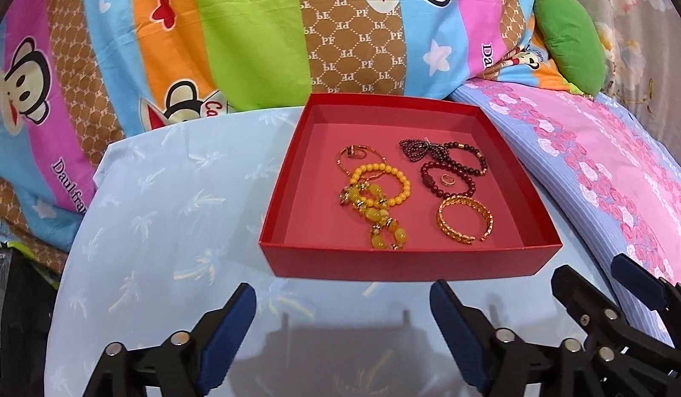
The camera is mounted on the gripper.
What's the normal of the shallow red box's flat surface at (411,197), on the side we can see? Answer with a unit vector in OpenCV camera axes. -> (-0.02, -0.69, -0.73)
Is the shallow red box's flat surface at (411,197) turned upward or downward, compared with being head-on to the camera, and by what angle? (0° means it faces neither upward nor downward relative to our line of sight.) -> 45° up
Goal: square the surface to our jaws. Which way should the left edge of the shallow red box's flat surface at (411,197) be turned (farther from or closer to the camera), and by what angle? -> turn it 2° closer to the camera
